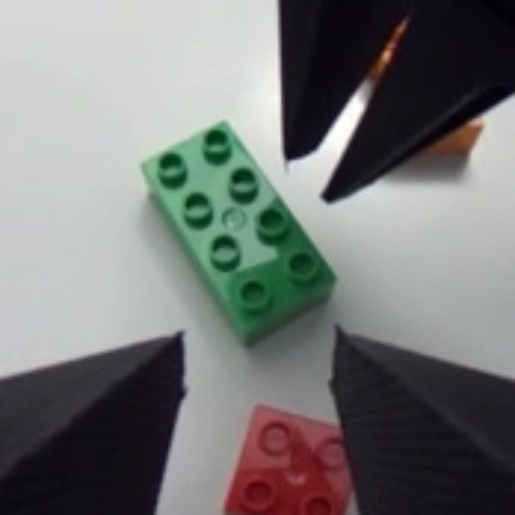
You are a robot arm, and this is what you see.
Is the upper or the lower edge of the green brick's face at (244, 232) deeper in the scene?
upper
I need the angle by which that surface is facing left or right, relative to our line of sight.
1° left
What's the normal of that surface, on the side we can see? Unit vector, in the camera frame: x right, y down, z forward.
[0.00, -0.36, -0.93]
